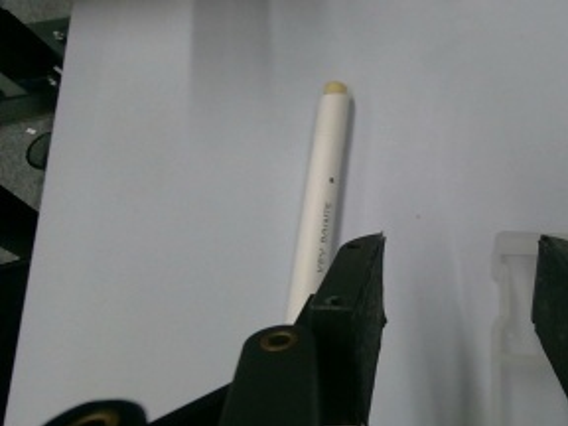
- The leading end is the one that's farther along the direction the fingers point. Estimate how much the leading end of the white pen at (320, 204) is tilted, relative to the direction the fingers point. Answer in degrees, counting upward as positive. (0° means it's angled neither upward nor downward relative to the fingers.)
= 52
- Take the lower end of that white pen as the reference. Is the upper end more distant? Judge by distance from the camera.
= Yes
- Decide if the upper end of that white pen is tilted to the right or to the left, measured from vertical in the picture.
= Right
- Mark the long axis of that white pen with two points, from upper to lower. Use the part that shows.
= (340, 82) and (300, 323)
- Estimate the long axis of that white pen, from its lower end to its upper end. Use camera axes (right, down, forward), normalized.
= (0.18, -0.92, 0.36)
